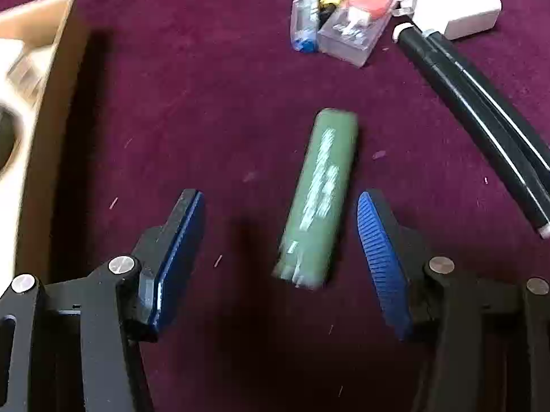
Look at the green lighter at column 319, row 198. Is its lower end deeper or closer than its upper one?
closer

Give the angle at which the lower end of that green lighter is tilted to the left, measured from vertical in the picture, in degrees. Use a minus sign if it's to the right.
13

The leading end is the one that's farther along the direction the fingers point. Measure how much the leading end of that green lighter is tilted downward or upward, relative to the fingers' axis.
42 deg upward

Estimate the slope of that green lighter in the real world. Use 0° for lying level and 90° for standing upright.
2 deg

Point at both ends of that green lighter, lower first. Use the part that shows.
column 296, row 286 and column 338, row 109

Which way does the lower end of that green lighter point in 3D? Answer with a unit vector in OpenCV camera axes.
(-0.27, 0.92, -0.28)

